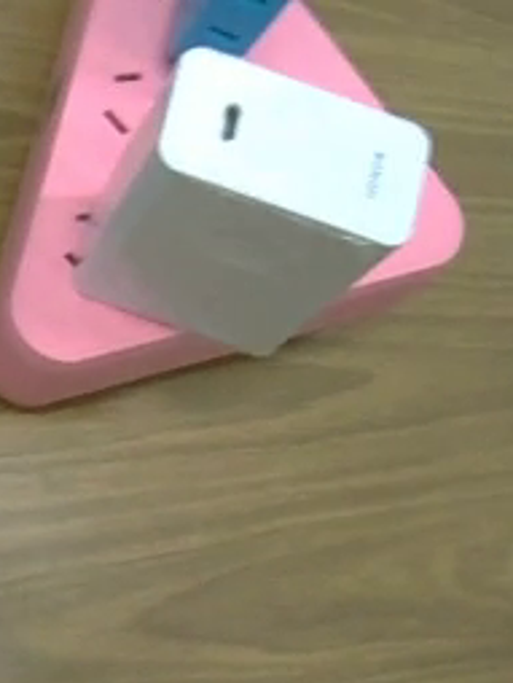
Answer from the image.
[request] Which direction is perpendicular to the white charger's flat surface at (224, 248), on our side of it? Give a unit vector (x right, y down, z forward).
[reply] x=-0.14, y=0.86, z=-0.48
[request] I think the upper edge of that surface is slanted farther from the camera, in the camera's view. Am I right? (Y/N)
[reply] N
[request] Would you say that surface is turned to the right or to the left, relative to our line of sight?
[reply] To the left
